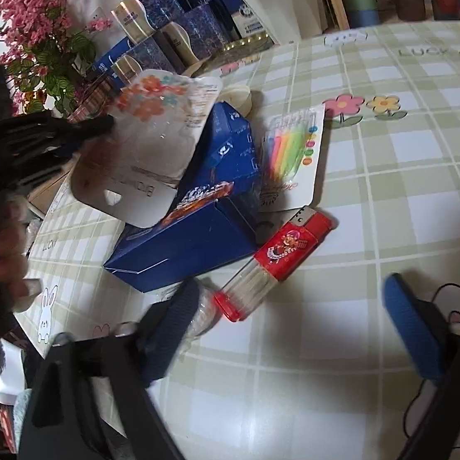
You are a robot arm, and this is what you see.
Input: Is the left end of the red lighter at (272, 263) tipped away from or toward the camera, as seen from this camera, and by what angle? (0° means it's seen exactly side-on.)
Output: Away from the camera by 6 deg.
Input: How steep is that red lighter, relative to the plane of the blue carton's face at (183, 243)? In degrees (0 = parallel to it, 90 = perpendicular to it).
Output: 24 deg.
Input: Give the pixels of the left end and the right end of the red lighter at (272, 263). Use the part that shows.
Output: (221, 312) and (323, 213)
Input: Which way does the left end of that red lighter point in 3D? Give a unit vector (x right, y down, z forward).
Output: x=-0.71, y=0.70, z=0.12
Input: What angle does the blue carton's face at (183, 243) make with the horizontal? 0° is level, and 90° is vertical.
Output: 77 deg.
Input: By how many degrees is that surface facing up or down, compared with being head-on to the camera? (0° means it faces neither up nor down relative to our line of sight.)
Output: Down by 46 deg.
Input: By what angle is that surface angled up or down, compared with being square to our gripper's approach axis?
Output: Down by 24 deg.
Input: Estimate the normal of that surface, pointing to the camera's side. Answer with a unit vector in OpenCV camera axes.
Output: x=-0.03, y=0.67, z=-0.74
